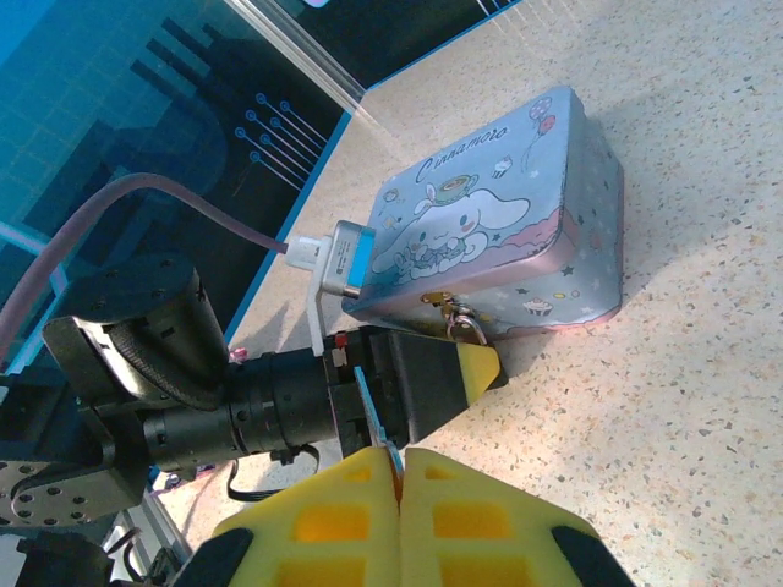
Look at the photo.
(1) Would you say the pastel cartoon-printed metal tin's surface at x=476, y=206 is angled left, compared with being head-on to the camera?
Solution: Yes.
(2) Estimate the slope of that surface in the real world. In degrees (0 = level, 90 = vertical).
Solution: 0°.
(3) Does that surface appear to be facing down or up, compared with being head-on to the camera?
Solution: Up.
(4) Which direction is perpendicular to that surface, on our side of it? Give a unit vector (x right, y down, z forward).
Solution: x=-0.70, y=-0.49, z=-0.52
